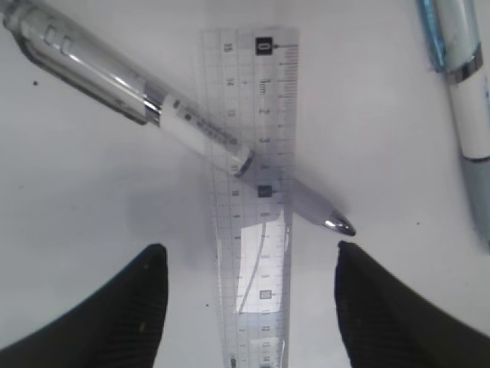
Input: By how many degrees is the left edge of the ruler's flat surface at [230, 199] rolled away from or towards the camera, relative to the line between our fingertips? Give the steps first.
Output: Normal (right, down, forward): [0.10, 0.40, -0.91]
Line between the fingertips: [1.00, 0.01, 0.00]
Result: 6 deg towards
